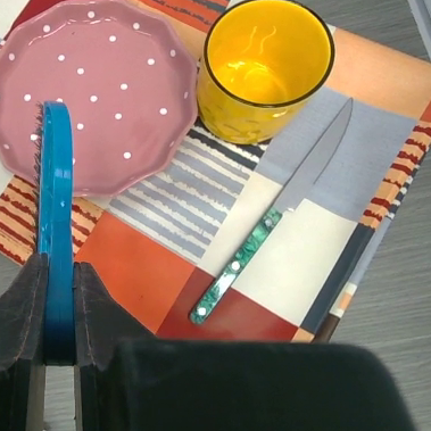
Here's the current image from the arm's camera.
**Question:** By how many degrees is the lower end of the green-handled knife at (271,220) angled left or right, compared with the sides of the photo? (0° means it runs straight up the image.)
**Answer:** 38° left.

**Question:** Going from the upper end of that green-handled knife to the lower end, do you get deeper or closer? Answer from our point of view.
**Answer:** Closer.

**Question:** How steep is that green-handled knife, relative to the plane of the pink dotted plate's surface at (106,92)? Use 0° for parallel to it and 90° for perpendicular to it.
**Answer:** 2°.

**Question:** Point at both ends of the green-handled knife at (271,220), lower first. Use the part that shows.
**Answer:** (192,321) and (360,103)

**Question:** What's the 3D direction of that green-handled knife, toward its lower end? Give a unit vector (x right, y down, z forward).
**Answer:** [-0.58, 0.77, -0.28]

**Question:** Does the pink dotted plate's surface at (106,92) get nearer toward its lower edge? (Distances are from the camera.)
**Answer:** Yes.

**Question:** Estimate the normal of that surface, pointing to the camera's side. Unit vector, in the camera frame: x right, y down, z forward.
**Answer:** [0.15, -0.20, -0.97]

